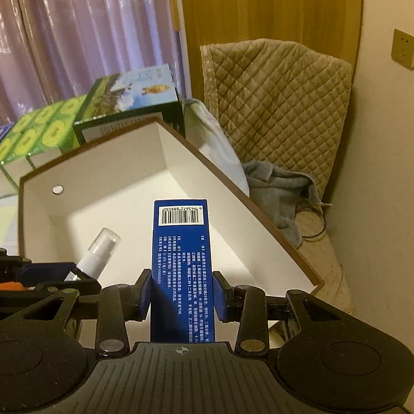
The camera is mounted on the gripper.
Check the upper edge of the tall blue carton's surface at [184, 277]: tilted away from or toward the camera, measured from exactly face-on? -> Away from the camera.
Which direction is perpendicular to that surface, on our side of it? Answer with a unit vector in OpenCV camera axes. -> x=0.06, y=-0.59, z=-0.81
